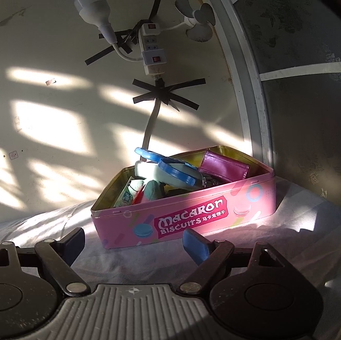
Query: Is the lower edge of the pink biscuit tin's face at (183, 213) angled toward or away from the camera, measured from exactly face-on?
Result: Away
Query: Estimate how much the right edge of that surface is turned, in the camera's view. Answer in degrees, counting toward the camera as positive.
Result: -6
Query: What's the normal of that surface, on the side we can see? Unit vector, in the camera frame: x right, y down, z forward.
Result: [0.05, 0.24, -0.97]
